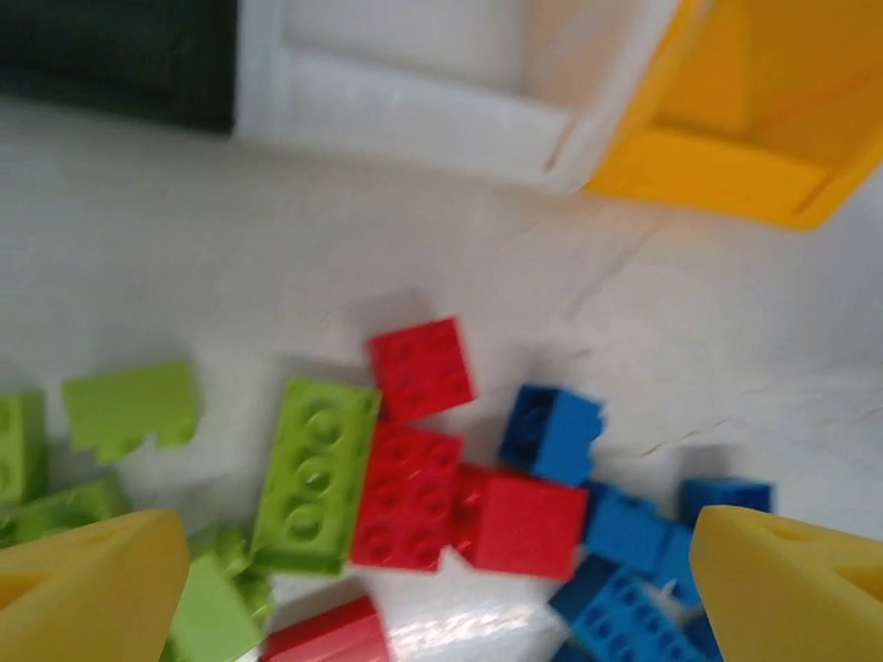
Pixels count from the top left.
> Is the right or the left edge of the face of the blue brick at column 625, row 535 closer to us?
the left edge
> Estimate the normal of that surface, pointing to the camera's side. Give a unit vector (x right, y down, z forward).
(0.31, -0.07, -0.95)
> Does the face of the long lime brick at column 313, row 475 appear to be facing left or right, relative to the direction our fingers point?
right
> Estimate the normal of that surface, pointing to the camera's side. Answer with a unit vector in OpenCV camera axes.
(0.30, -0.06, -0.95)
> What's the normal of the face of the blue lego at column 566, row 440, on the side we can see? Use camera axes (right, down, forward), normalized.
(0.33, -0.07, -0.94)
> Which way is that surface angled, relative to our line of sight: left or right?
right
